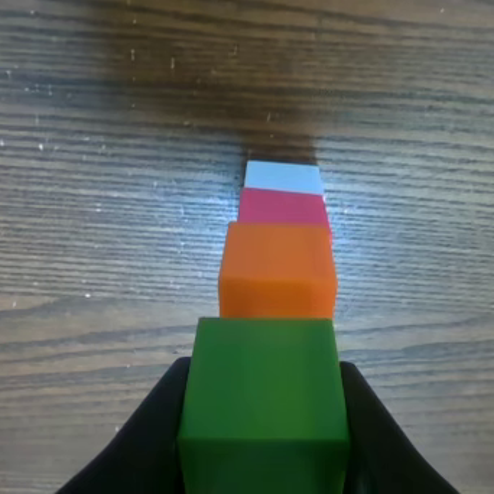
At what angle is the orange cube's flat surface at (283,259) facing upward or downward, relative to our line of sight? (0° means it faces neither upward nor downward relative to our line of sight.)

up by 52°

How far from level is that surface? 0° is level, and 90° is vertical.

83°

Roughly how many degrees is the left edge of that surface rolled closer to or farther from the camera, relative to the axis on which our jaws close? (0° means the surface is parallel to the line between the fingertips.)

farther by 2°

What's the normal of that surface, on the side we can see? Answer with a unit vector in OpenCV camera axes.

[-0.03, -0.80, -0.60]

